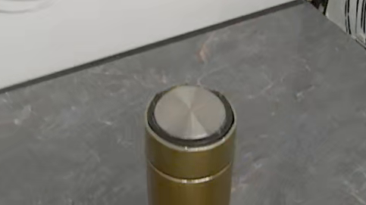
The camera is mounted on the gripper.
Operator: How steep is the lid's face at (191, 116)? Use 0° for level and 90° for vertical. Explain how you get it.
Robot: Normal (right, down, forward): (0.00, -0.72, -0.70)
Up: (0.00, -0.76, -0.65)
Result: 4 degrees
